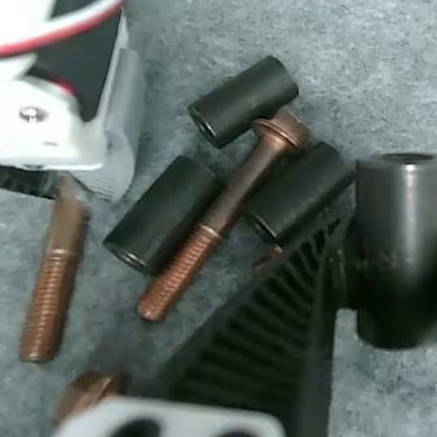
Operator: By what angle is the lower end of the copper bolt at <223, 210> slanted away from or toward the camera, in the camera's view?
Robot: 9° toward the camera.
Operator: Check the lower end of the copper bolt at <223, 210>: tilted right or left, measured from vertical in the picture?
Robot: Left.
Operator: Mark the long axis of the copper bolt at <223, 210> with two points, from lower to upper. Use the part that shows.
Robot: <147, 320> and <290, 113>
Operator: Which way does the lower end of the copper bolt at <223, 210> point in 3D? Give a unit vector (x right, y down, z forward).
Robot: [-0.53, 0.84, -0.14]
